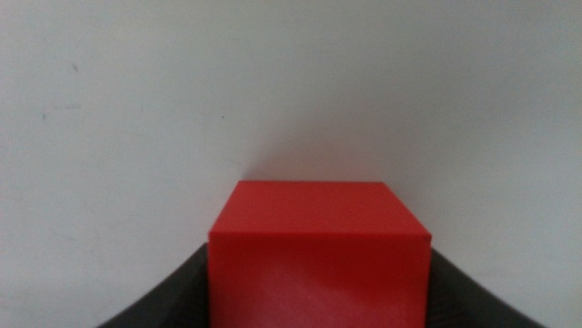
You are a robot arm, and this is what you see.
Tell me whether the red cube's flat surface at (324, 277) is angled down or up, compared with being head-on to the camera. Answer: Down
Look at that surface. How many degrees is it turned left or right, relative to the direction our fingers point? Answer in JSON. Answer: {"direction": "right", "degrees": 3}
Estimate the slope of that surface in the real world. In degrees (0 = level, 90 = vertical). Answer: 6°
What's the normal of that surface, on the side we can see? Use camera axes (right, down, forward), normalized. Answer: (0.05, 0.14, -0.99)
